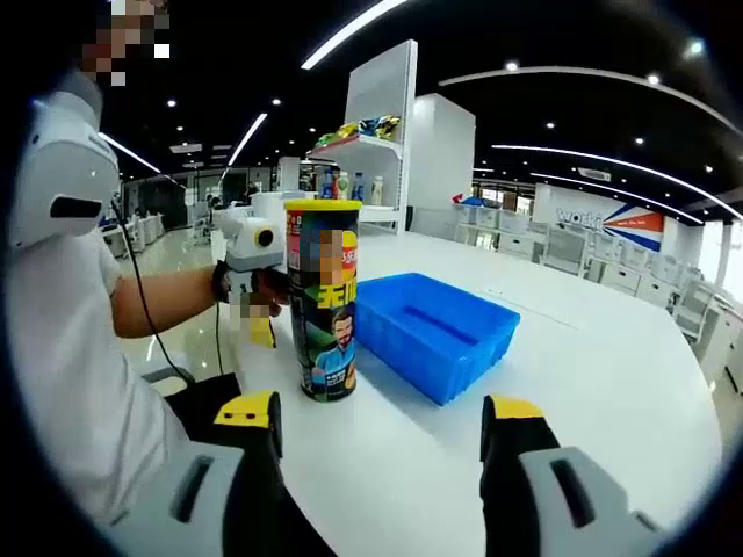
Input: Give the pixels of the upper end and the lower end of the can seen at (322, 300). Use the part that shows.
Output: (324, 199) and (328, 400)
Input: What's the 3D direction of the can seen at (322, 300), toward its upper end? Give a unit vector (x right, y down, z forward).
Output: [0.06, -0.94, -0.33]
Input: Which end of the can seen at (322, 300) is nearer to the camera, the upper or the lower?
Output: upper
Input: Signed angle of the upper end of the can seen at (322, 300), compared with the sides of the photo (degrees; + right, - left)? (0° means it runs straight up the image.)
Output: -1
